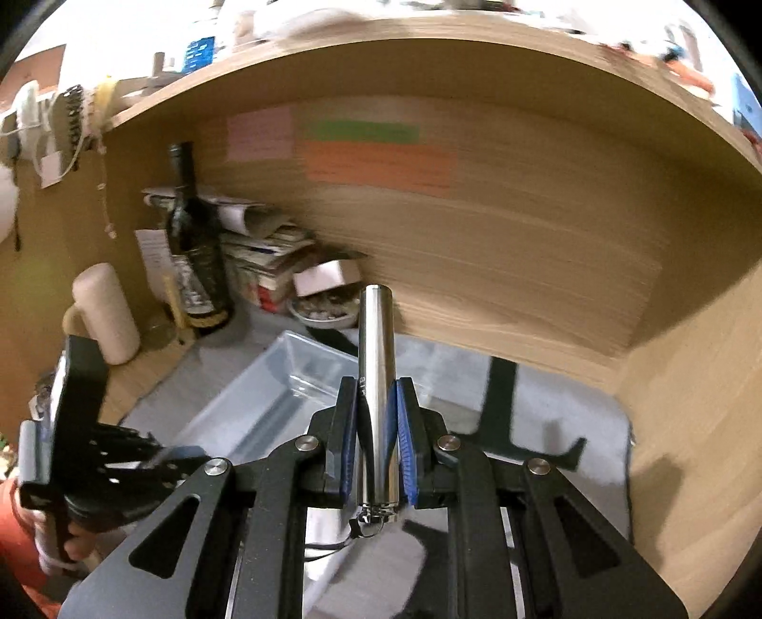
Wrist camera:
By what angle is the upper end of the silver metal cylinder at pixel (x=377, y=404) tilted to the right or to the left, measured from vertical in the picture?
2 degrees left

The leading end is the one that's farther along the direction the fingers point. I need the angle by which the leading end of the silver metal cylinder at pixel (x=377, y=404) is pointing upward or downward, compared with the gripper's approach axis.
40 degrees up

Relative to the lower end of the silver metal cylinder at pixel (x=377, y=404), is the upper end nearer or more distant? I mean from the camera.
More distant

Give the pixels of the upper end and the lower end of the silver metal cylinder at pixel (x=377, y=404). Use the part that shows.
(x=373, y=285) and (x=381, y=522)

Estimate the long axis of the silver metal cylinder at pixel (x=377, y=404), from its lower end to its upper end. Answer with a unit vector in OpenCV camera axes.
[-0.04, -0.81, 0.59]

